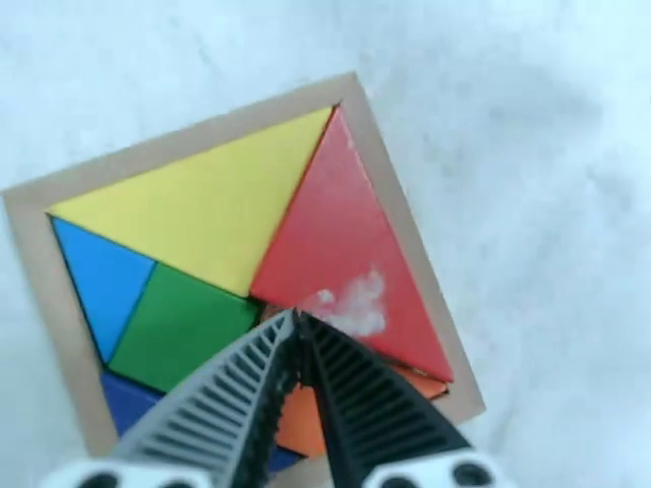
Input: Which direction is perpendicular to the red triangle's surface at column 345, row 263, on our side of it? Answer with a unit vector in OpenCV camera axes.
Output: x=0.05, y=-0.08, z=-0.99
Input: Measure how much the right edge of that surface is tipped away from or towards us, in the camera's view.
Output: 6° away from us
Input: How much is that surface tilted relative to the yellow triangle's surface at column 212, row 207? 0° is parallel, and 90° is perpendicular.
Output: 1°
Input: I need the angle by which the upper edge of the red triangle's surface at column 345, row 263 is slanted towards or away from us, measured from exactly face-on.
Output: 2° away from us
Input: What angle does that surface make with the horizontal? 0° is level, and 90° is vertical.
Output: 1°
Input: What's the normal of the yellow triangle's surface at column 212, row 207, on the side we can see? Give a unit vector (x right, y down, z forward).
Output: x=0.07, y=-0.07, z=-1.00
